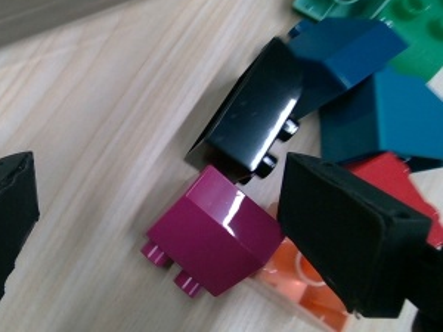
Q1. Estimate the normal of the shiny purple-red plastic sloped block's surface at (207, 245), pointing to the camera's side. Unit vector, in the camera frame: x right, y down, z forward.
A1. (-0.11, 0.39, -0.91)

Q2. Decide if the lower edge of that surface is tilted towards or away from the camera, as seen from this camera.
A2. away from the camera

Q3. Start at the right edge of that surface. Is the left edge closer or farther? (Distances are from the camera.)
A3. farther

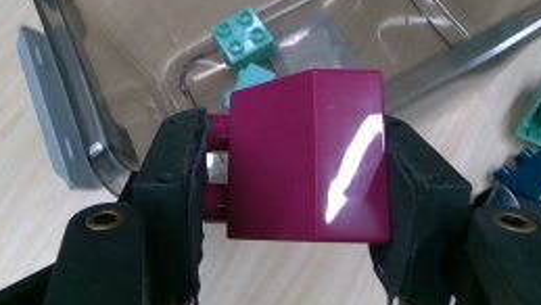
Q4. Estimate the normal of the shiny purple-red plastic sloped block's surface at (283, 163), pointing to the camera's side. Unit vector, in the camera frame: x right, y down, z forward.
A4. (-0.56, -0.16, -0.81)

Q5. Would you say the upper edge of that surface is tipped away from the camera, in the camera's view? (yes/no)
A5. yes

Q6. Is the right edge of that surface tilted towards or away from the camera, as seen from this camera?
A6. towards the camera

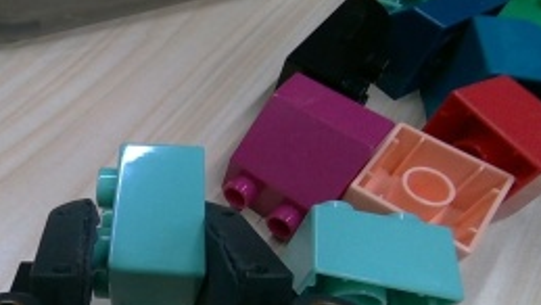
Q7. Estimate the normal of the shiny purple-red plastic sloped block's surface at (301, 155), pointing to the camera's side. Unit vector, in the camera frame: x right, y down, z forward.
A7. (-0.17, -0.09, -0.98)

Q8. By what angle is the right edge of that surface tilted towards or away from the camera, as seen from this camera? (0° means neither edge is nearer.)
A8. 7° towards the camera

